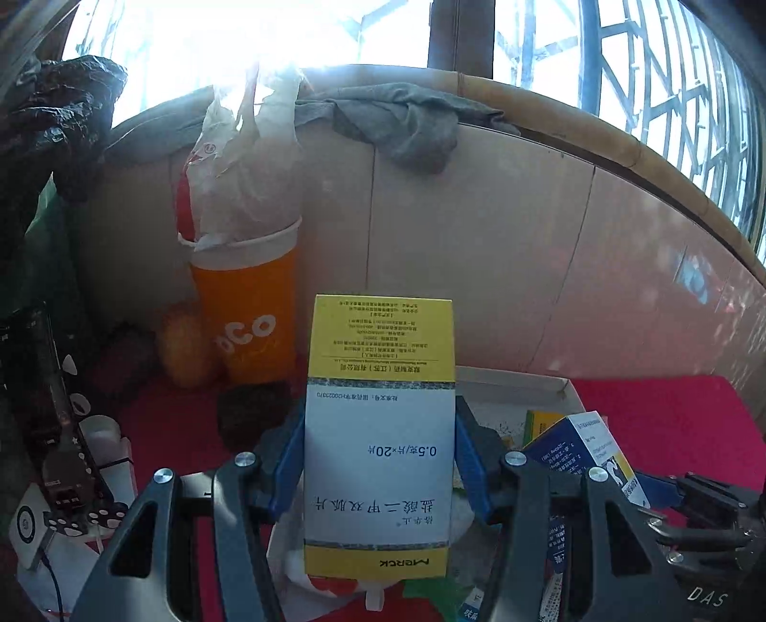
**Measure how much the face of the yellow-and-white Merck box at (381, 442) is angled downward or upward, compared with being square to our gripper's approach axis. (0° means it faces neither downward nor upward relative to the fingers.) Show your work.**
Normal (right, down, forward): (0.06, -0.34, -0.94)
Fingers: (-0.02, -0.22, 0.97)
Result: Up by 33 degrees.

